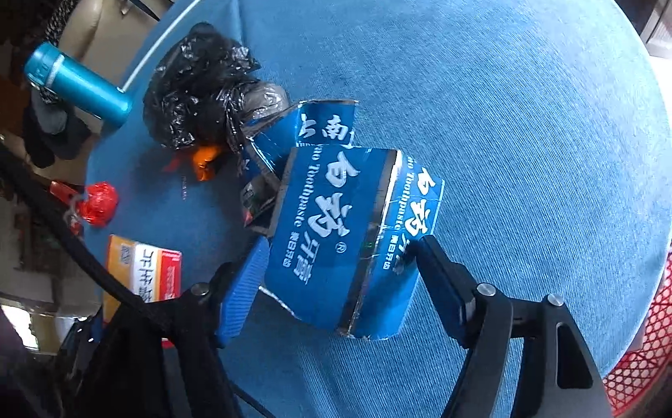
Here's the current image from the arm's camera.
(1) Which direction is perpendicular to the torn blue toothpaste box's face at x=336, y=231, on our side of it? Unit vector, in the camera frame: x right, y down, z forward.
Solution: (-0.37, -0.10, -0.92)
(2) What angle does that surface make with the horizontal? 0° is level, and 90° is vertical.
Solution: 3°
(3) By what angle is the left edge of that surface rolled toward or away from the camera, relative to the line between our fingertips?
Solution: away by 21°
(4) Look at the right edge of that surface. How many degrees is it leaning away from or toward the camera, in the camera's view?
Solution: toward by 22°
